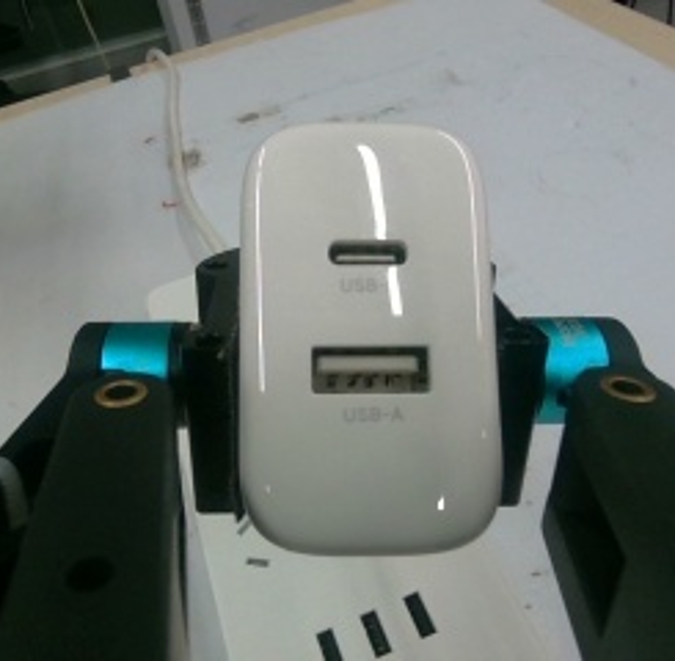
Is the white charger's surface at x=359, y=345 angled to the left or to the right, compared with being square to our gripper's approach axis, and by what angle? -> 0 degrees
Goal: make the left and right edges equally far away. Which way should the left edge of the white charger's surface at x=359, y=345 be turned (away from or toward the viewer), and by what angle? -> turn it 7 degrees away from the viewer
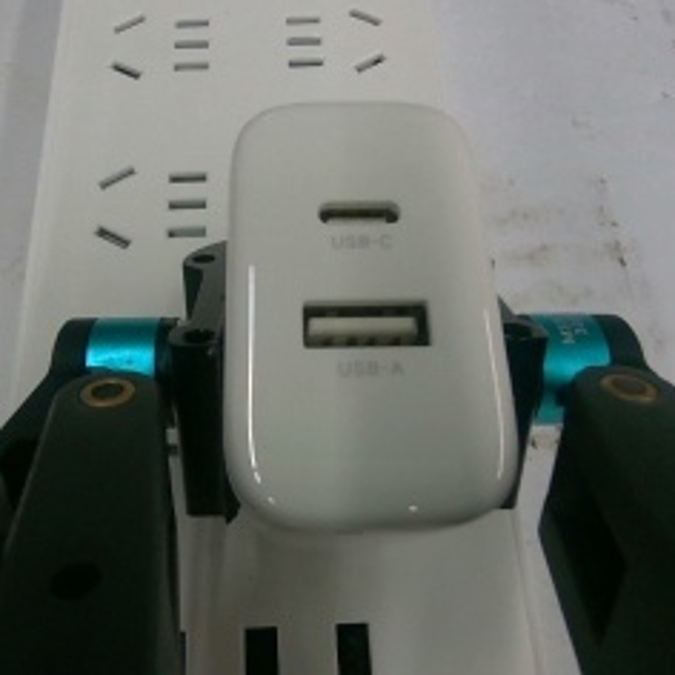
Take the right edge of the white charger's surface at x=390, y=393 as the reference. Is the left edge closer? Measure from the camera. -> yes
